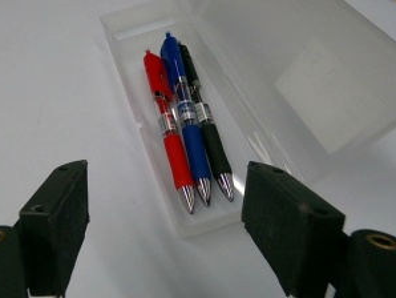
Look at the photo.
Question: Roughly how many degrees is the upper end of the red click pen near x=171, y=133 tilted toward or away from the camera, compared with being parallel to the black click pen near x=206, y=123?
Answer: Toward the camera by 1 degree

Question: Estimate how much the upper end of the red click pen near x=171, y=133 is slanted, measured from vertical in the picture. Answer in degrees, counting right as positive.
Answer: -14

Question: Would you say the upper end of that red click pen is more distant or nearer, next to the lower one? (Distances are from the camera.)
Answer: More distant

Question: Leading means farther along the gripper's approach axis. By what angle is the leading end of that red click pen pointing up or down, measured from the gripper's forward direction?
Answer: Up by 40 degrees

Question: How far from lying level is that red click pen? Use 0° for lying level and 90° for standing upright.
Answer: 0 degrees

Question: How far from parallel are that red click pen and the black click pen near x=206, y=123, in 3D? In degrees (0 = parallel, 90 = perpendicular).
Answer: 1 degree

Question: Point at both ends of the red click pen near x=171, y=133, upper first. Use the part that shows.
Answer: x=150, y=50 and x=191, y=213

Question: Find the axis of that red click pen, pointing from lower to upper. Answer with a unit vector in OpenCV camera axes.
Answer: [-0.24, -0.82, 0.52]

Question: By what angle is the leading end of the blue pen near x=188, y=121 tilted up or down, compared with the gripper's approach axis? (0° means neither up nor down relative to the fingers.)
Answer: Up by 44 degrees

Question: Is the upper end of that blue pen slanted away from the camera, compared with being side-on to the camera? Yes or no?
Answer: Yes

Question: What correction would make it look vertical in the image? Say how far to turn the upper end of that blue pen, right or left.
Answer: Turn it right by 14 degrees

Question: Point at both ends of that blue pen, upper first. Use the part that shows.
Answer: x=166, y=33 and x=209, y=205

